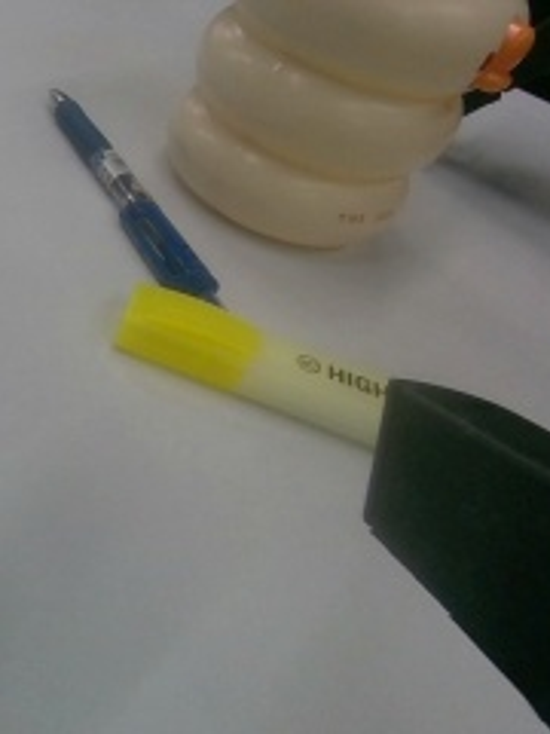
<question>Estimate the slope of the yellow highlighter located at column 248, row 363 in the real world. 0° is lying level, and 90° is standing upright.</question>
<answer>0 degrees</answer>
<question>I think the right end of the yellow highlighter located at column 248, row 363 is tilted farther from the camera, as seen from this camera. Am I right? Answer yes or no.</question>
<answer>yes</answer>
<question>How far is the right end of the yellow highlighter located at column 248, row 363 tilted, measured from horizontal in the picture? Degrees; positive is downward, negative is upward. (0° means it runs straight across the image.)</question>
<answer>22</answer>
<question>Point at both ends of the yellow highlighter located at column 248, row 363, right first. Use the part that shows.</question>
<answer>column 386, row 419 and column 124, row 314</answer>
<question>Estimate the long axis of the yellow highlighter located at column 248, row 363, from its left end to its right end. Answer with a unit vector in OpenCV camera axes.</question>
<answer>[0.89, 0.38, 0.26]</answer>
